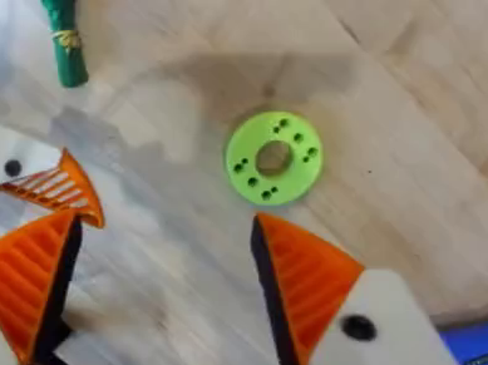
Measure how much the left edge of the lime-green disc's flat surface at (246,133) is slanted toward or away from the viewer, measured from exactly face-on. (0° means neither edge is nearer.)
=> toward the viewer by 6 degrees
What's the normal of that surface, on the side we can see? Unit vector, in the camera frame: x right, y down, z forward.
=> [0.11, 0.22, -0.97]
